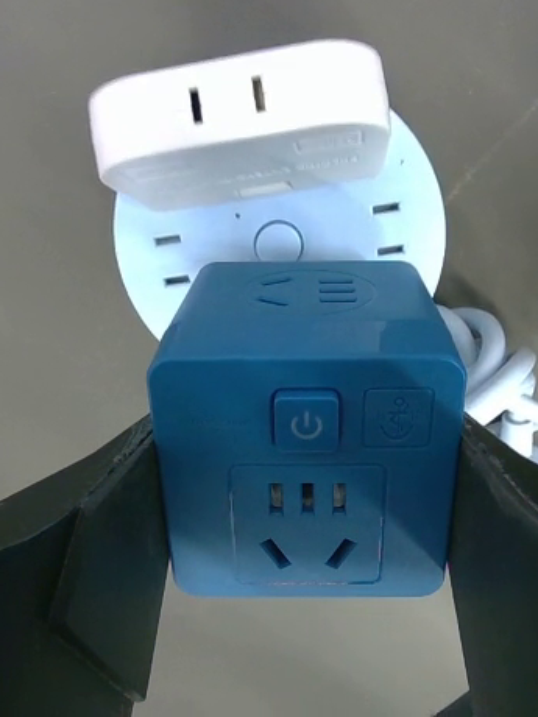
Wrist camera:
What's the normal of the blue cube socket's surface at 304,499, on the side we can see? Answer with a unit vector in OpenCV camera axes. x=-0.07, y=0.38, z=-0.92
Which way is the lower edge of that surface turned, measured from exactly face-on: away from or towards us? Away from us
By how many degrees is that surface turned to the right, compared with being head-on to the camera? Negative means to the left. -1
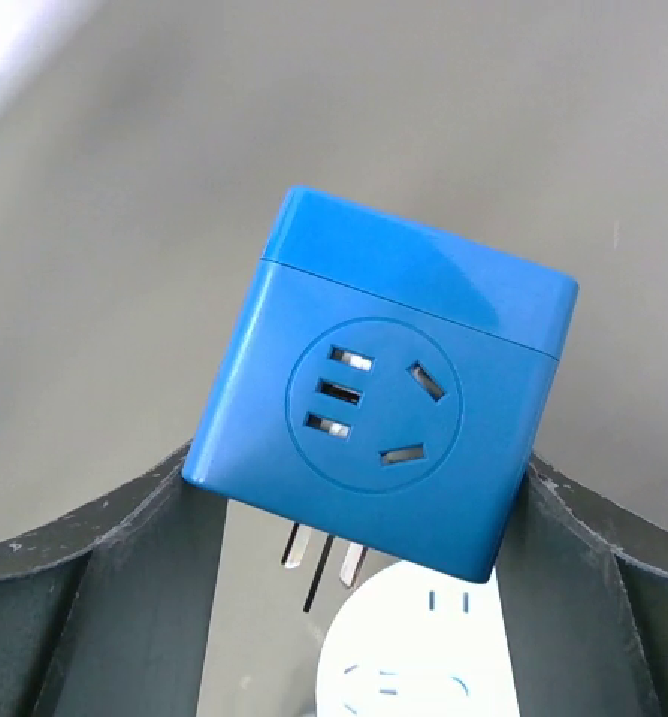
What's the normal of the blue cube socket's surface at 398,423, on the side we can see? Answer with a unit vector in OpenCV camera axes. x=-0.04, y=-0.11, z=-0.99
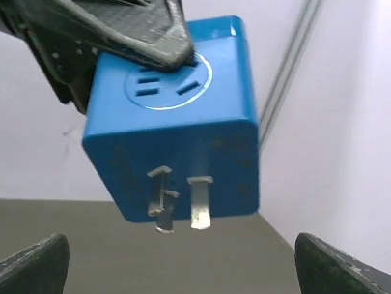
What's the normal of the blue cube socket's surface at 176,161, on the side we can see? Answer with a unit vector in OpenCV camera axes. x=-0.02, y=0.69, z=-0.72
